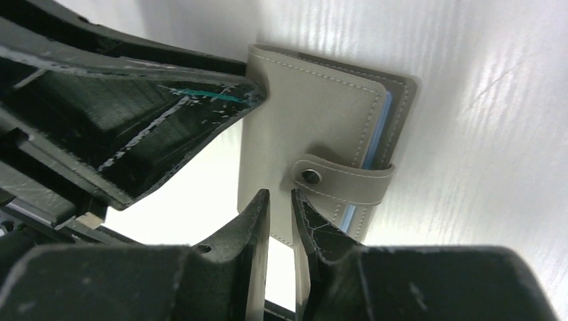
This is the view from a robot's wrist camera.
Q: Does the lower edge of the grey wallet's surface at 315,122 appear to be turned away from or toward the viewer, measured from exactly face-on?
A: away
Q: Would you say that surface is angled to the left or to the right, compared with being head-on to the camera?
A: left
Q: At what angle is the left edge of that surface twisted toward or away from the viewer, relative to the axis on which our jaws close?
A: 31° away
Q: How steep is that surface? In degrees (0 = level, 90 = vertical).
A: 6°
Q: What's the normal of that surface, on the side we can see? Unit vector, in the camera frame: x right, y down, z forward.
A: (-0.51, 0.33, -0.79)
